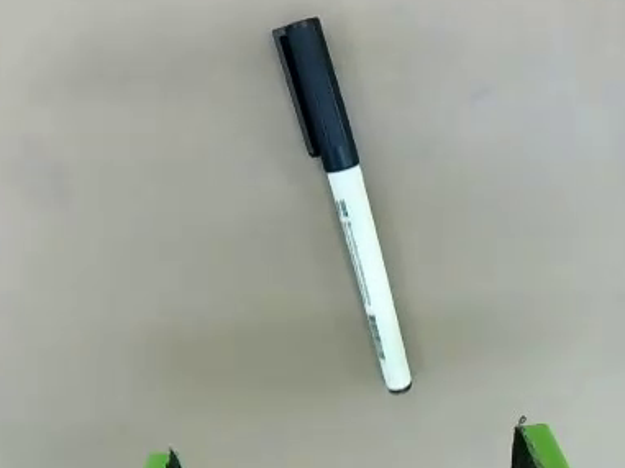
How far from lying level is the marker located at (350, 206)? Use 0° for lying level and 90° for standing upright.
3°.
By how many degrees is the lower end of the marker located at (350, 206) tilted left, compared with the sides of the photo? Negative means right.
-16
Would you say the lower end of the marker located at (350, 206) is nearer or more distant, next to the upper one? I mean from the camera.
More distant.
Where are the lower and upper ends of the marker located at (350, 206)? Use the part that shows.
(403, 391) and (295, 22)
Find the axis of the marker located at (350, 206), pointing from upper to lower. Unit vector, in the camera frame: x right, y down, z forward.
[0.29, 0.91, 0.31]
